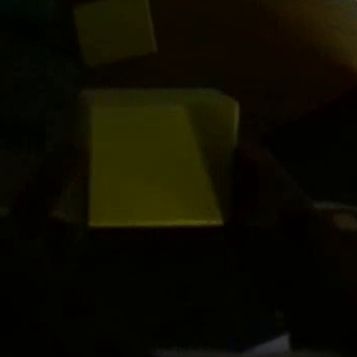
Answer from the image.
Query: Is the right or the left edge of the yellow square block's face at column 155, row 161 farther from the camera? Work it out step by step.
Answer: Normal (right, down, forward): [0.22, 0.21, -0.95]
Result: right
